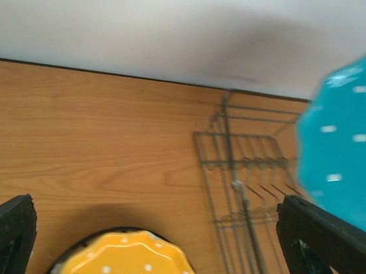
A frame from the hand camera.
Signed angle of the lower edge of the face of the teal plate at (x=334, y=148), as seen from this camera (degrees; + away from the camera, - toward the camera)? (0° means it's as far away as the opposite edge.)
4
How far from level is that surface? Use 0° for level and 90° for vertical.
50 degrees.
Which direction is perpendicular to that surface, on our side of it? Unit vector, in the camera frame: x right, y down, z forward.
x=-0.25, y=0.03, z=-0.97
